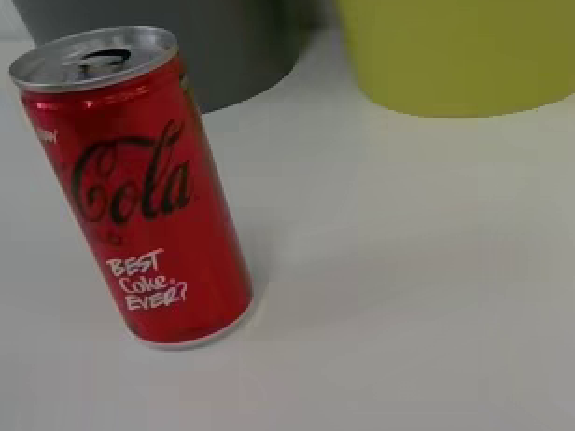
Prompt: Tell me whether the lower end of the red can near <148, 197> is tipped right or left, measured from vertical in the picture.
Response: Right

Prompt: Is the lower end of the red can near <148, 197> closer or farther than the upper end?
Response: Farther

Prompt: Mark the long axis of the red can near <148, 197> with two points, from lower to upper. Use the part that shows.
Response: <199, 341> and <90, 31>

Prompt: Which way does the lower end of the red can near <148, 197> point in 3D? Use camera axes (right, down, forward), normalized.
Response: x=0.17, y=0.86, z=0.48

